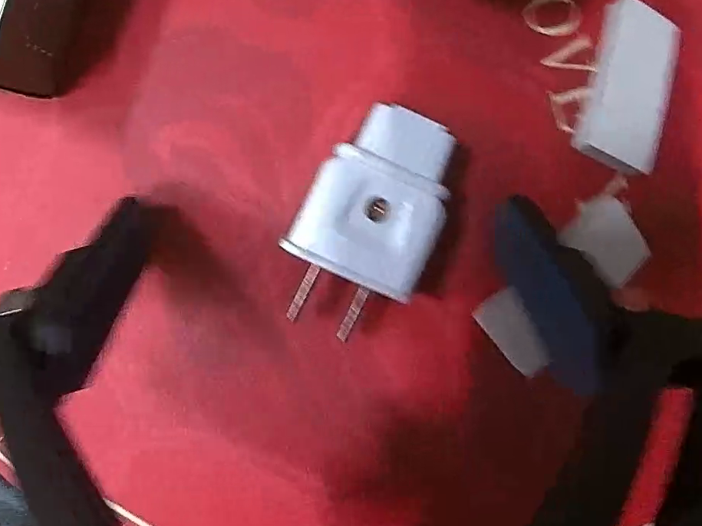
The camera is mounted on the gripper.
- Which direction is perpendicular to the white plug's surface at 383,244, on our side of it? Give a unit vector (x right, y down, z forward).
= x=0.09, y=0.12, z=-0.99
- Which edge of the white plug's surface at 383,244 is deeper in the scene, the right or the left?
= right
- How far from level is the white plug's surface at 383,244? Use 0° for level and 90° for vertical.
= 4 degrees
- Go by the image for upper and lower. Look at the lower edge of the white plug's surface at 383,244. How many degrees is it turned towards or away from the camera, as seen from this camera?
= away by 5 degrees
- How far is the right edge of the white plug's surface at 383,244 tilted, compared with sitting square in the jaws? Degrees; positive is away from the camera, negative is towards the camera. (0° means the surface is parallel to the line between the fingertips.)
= 1
